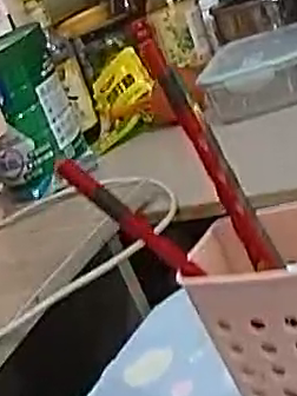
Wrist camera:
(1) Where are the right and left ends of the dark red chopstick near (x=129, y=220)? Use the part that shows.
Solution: (x=200, y=279) and (x=59, y=161)
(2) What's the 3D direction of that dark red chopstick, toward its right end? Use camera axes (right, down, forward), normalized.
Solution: [0.75, 0.61, 0.26]
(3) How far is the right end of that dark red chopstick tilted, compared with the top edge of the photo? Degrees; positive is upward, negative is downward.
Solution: -40
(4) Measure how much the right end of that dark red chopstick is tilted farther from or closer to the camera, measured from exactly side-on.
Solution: farther from the camera by 15°
